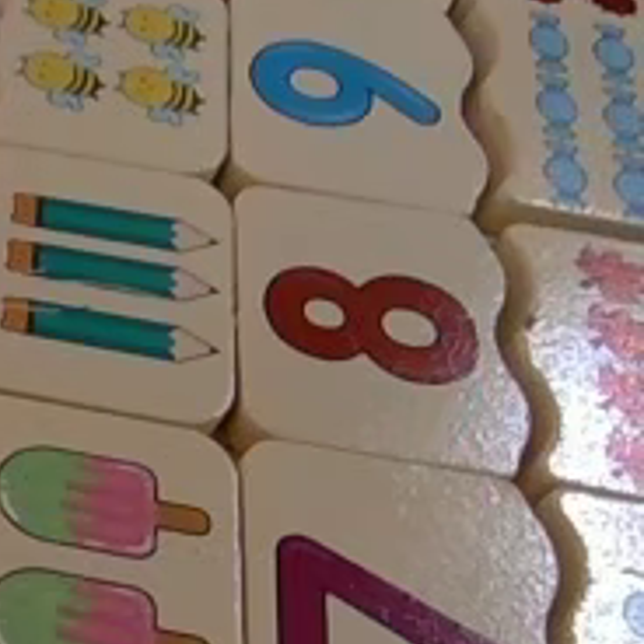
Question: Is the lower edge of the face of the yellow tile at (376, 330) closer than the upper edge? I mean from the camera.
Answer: yes

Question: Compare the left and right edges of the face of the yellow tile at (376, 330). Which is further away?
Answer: right

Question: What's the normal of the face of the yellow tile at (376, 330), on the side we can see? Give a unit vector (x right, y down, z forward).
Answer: [0.40, -0.63, -0.67]

